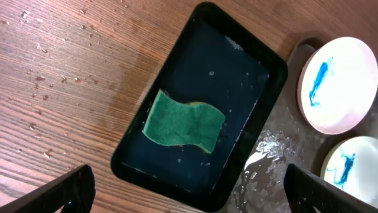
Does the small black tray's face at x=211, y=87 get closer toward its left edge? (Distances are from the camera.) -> yes
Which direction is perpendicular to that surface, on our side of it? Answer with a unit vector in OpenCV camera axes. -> [0.29, 0.06, -0.96]
